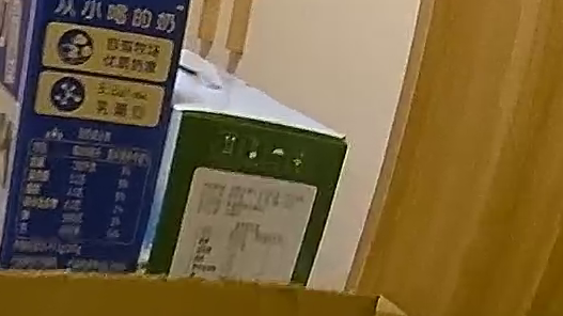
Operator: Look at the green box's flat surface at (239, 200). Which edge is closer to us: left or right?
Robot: the left edge
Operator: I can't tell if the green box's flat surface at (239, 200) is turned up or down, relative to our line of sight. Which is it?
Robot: down
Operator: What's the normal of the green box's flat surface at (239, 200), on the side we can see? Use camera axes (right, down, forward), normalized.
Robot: [0.46, 0.30, -0.84]
